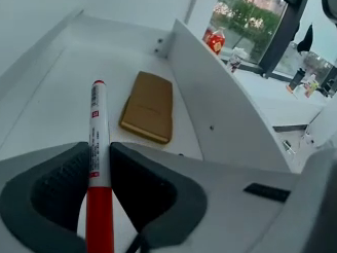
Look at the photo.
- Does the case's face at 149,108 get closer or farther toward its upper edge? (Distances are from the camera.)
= Farther
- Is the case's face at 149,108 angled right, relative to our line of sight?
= Yes
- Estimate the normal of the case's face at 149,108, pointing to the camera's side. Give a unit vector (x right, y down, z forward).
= [0.43, -0.57, -0.70]
